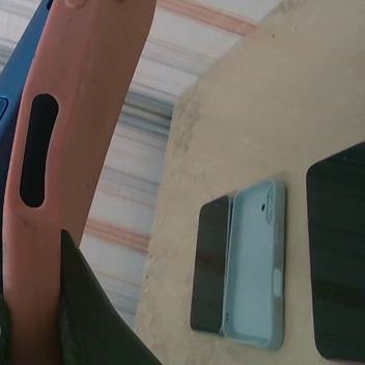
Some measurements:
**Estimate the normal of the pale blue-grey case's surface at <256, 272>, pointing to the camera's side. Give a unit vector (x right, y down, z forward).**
x=-0.88, y=-0.29, z=-0.37

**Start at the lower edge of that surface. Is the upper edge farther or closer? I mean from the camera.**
farther

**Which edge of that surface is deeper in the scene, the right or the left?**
the left edge

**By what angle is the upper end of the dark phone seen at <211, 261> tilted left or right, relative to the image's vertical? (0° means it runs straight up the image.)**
4° right

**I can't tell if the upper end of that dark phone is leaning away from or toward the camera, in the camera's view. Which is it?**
away from the camera

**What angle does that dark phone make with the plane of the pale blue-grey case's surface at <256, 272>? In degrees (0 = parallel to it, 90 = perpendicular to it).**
1°

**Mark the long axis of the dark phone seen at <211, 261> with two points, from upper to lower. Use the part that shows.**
<216, 194> and <205, 333>

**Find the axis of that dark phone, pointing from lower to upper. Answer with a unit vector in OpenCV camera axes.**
x=0.12, y=-0.93, z=0.36

